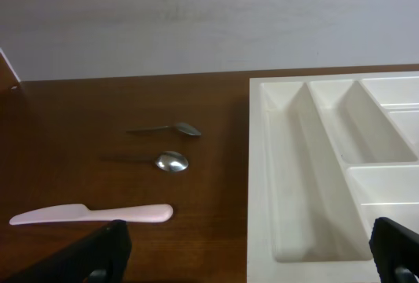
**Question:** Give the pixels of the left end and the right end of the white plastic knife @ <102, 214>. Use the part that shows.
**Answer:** <11, 214> and <172, 214>

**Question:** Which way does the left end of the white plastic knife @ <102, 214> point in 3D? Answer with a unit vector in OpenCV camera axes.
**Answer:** [-0.97, 0.02, 0.23]

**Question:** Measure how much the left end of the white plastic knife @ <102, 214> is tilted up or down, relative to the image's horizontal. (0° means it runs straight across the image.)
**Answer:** 0 degrees

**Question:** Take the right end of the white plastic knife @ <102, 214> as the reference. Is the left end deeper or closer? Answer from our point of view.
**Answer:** Deeper

